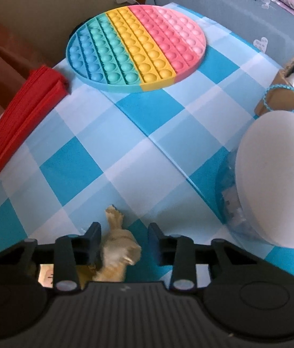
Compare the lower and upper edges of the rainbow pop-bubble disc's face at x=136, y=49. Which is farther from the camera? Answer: upper
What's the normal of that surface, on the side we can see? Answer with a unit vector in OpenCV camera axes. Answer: x=-0.05, y=-0.23, z=-0.97
